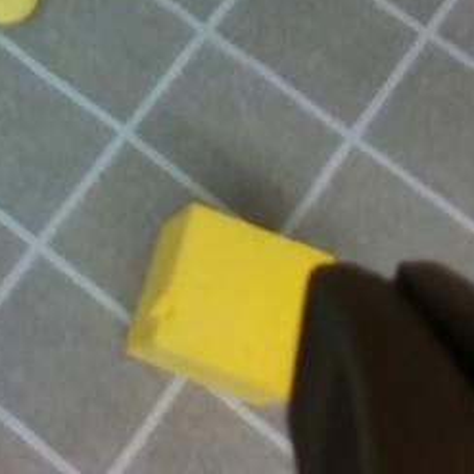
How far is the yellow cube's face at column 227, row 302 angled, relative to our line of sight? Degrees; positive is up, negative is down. 5
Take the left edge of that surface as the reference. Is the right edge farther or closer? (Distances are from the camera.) farther
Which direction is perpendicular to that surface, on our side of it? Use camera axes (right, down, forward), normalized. x=0.30, y=-0.14, z=-0.94
